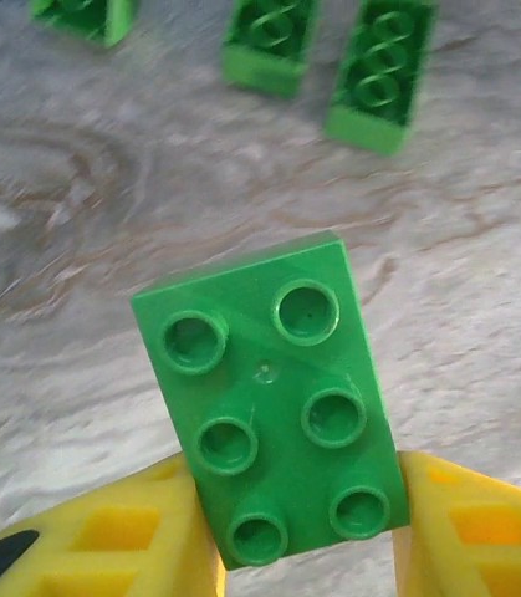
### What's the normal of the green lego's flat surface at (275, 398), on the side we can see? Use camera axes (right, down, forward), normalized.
x=-0.04, y=0.12, z=-0.99

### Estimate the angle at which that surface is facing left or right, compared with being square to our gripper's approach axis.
Right by 3 degrees.

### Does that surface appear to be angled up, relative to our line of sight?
No.

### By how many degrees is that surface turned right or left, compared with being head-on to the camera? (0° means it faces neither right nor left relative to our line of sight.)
Left by 1 degree.

